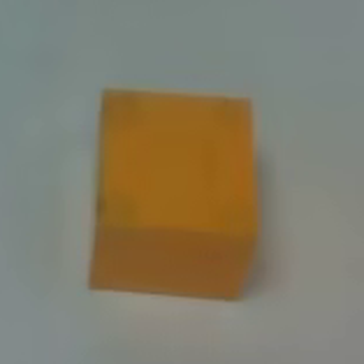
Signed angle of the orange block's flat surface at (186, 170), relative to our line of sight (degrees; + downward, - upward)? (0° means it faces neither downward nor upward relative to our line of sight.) -29
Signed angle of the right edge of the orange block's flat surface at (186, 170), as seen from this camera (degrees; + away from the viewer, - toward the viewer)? 8
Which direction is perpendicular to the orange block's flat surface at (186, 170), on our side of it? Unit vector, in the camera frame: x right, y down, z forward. x=0.12, y=-0.48, z=-0.87
